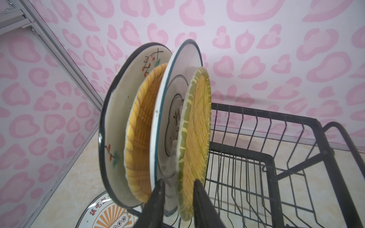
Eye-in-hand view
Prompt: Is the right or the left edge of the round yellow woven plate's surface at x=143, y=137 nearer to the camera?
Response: the left edge

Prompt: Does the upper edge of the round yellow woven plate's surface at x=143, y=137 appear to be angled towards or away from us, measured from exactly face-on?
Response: towards us

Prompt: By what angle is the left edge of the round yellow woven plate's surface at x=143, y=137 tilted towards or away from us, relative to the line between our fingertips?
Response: 64° towards us

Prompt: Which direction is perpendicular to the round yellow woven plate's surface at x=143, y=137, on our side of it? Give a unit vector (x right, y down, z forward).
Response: (0.92, 0.11, -0.38)

